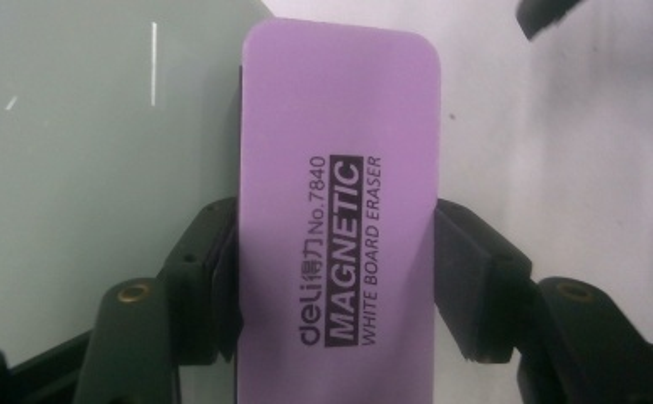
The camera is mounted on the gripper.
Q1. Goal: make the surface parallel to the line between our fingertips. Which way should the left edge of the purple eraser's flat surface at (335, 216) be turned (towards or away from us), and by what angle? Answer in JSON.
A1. {"turn": "away", "degrees": 9}

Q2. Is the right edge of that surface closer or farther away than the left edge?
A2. farther away

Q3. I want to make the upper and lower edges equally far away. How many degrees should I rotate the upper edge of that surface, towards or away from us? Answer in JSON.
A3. {"turn": "away", "degrees": 2}

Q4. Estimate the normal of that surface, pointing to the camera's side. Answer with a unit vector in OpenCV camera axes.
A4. (0.23, 0.00, -0.97)

